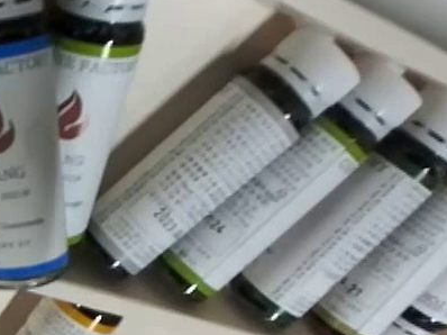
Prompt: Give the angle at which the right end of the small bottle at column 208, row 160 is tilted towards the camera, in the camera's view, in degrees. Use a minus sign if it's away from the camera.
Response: -4

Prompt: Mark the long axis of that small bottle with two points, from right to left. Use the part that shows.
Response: column 340, row 46 and column 95, row 257

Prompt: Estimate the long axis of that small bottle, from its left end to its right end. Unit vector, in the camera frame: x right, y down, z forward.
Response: (0.74, -0.67, 0.07)

